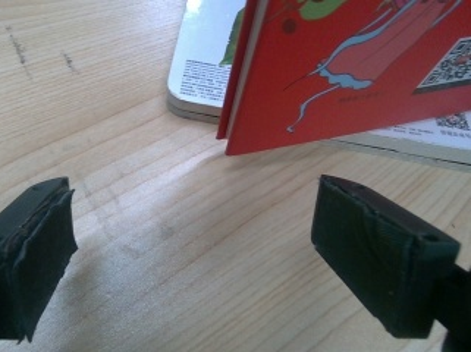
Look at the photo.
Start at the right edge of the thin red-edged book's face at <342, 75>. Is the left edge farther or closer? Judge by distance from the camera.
Closer.
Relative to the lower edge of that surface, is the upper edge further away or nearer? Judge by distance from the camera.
Nearer.
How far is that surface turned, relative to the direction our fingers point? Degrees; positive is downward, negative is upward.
34
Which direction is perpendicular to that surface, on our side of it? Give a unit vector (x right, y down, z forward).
[0.36, 0.77, -0.52]
